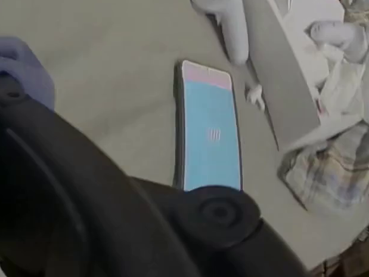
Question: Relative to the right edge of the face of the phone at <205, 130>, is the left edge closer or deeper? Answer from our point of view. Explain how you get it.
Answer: Normal (right, down, forward): [0.60, -0.36, -0.72]
Result: closer

